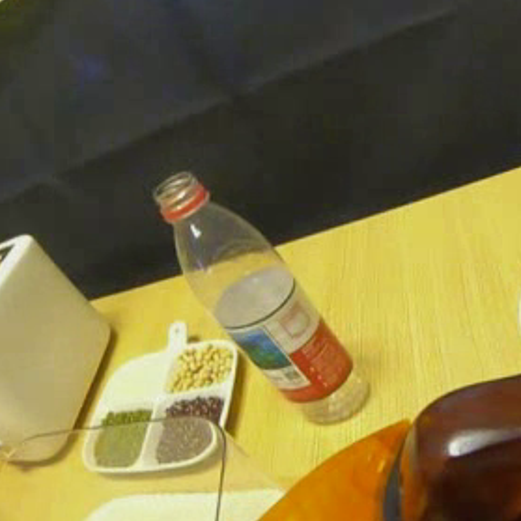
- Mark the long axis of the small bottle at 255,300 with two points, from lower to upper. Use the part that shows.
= 351,415 and 169,178
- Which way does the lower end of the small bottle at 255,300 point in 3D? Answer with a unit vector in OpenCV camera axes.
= (0.51, 0.80, 0.32)
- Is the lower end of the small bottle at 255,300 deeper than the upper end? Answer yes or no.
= yes
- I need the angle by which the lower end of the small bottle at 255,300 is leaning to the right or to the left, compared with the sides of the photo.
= 38 deg to the right
